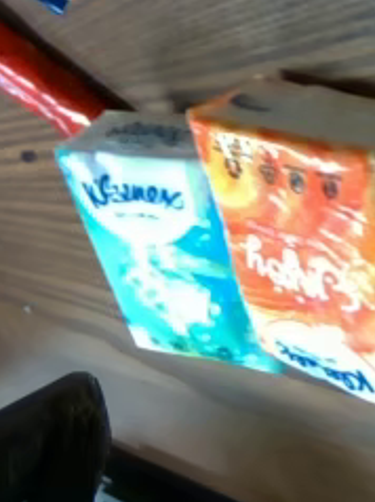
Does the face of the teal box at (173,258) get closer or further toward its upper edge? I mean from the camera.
closer
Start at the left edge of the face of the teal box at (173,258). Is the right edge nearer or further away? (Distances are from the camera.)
nearer
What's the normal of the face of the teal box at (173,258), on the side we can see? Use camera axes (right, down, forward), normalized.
x=-0.46, y=0.61, z=-0.65
